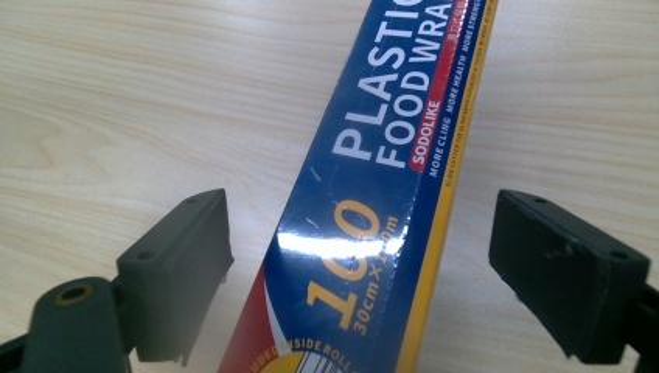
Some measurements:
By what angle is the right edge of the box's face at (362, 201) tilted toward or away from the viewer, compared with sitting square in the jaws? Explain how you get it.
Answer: Normal (right, down, forward): x=-0.15, y=-0.39, z=-0.91
Line between the fingertips: x=1.00, y=0.01, z=0.01
Result: Toward by 9 degrees.
